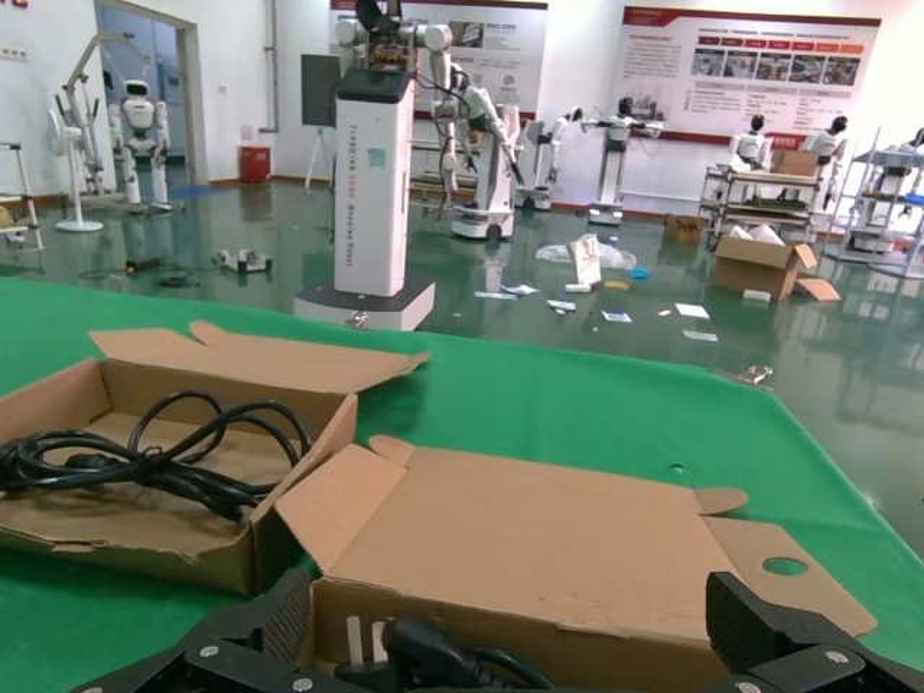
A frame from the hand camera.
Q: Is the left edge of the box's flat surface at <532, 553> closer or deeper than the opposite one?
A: Closer.
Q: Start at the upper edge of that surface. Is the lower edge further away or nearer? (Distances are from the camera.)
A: Nearer.
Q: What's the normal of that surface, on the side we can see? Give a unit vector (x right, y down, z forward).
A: [0.10, -0.98, -0.15]
